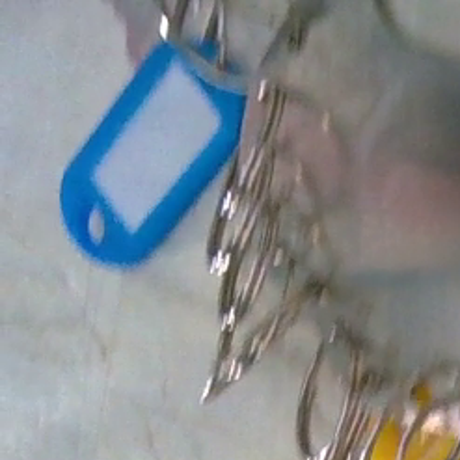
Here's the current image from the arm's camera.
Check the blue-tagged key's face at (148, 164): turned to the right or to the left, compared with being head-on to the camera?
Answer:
Left
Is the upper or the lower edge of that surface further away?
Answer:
Upper
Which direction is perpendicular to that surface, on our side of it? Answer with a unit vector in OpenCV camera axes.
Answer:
[-0.68, -0.11, -0.72]
